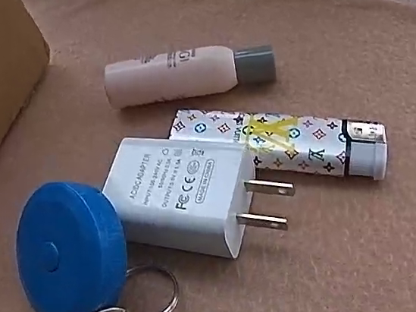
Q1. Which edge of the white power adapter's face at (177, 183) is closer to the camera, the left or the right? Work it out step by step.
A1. Normal (right, down, forward): [-0.23, -0.55, -0.81]
Result: Right.

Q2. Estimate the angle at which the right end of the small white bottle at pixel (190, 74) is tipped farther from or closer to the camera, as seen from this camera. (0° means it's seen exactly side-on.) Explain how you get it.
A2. Ends: right (275, 64); left (104, 89)
Axis, left to right (right, down, forward): [0.99, -0.13, -0.06]
Result: Closer by 4 deg.

